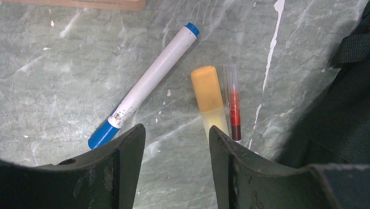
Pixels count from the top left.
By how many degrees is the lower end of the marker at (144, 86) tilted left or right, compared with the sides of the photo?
39° left.
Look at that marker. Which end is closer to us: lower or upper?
Upper.
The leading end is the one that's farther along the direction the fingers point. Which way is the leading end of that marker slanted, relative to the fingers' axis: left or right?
Right.
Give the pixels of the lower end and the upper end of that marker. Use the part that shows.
(93, 150) and (194, 25)
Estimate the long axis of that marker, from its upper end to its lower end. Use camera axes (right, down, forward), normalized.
(-0.65, 0.76, 0.09)
